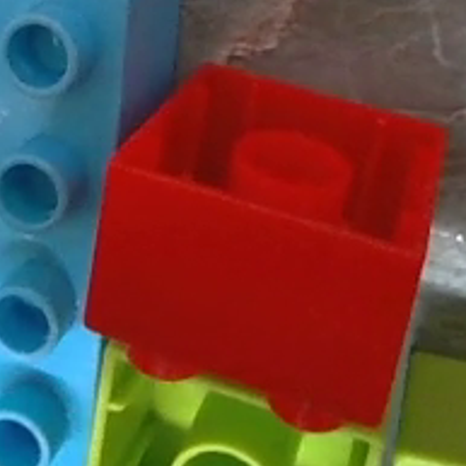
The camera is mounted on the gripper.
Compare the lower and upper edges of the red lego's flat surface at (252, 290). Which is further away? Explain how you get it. Normal (right, down, forward): x=-0.30, y=0.43, z=-0.85
Result: lower
